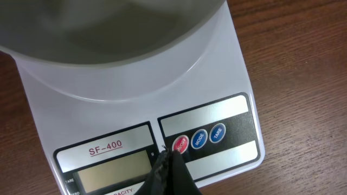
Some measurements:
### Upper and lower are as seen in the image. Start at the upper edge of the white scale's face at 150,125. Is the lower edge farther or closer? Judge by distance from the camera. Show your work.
Normal (right, down, forward): x=0.11, y=0.07, z=-0.99
Result: farther

